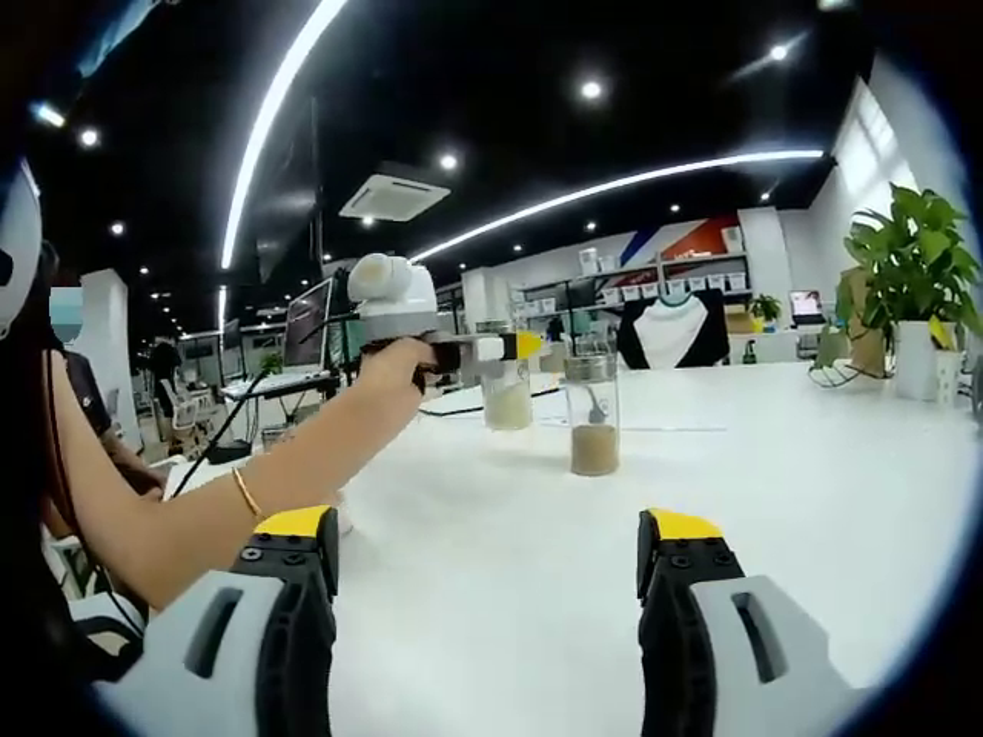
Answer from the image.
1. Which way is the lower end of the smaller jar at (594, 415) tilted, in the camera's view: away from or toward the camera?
Away
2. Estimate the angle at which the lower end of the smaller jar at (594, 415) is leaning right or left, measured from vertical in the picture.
Right by 1°
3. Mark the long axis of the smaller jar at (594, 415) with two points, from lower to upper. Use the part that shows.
(594, 475) and (591, 355)
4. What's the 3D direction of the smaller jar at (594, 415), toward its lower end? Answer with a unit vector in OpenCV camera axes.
[0.09, 0.99, 0.09]
